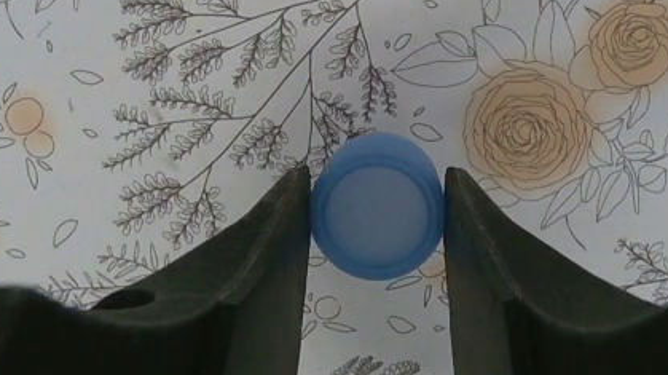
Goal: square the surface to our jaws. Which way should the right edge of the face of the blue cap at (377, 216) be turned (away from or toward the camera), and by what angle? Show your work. Normal (right, down, forward): x=-0.02, y=0.06, z=-1.00
Line between the fingertips: x=1.00, y=0.01, z=-0.09
Result: Turn it 4° toward the camera.
